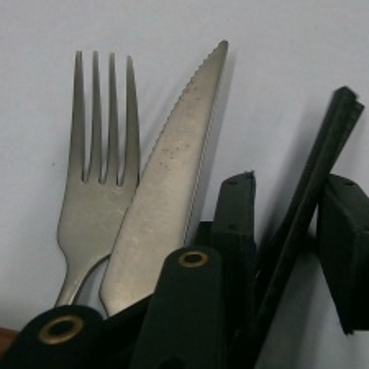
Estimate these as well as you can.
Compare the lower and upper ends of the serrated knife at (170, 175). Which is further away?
Upper.
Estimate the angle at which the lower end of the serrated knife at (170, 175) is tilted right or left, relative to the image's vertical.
Left by 20°.
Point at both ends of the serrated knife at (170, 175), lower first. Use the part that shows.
(118, 318) and (220, 39)
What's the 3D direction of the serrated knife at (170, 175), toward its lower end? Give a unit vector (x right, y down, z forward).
x=-0.30, y=0.89, z=-0.33
